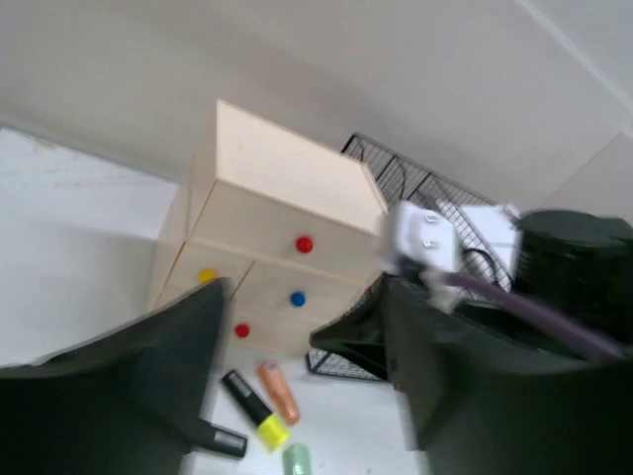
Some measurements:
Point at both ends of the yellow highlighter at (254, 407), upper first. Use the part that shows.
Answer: (226, 373) and (283, 443)
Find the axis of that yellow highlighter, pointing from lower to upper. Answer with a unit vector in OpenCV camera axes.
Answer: x=-0.68, y=-0.67, z=0.28
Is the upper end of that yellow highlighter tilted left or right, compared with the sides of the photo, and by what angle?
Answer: 39° left
